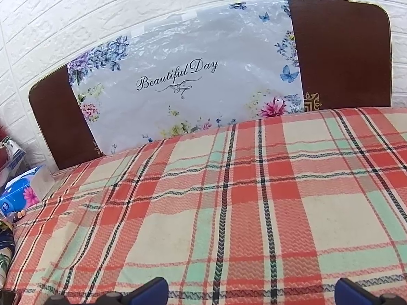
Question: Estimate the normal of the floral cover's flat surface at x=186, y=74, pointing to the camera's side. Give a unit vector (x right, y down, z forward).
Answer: x=-0.12, y=0.43, z=-0.89

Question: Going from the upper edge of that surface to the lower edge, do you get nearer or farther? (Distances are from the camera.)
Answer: farther

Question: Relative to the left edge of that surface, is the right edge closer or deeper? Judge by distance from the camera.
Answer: closer

